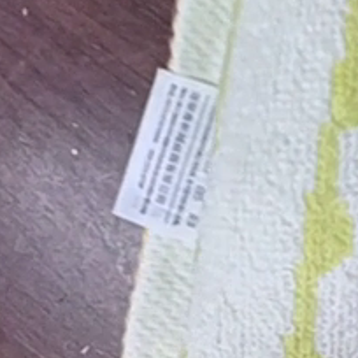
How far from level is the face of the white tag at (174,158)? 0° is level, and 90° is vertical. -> 3 deg.
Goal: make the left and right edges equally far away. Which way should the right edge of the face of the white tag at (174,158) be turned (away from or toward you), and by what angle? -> Turn it away from me by 26 deg.
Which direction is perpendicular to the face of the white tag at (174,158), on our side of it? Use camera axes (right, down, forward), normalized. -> (-0.44, 0.02, -0.90)
